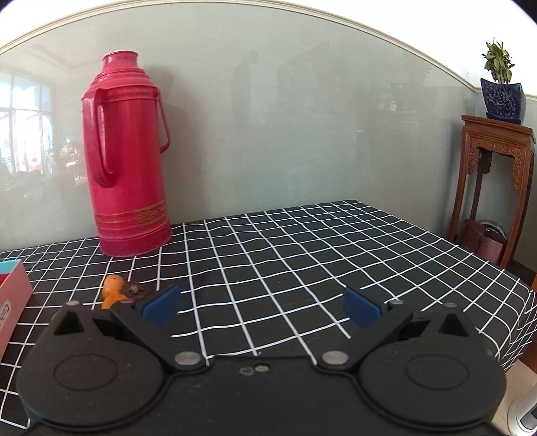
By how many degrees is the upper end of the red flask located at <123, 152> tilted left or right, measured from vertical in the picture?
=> Left by 5°
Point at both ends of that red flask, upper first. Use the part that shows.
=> <122, 50> and <139, 254>
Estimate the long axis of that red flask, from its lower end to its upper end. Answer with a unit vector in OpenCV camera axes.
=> [0.00, -0.94, -0.34]
